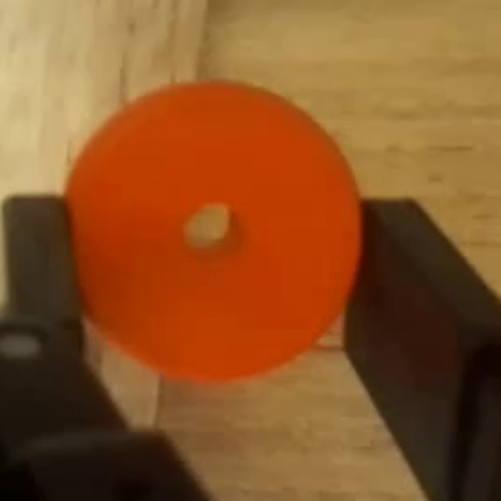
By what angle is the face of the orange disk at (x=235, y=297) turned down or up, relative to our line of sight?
Down by 4 deg

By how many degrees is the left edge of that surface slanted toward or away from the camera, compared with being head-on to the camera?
Toward the camera by 8 deg

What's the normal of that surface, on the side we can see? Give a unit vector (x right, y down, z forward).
(0.14, 0.03, -0.99)

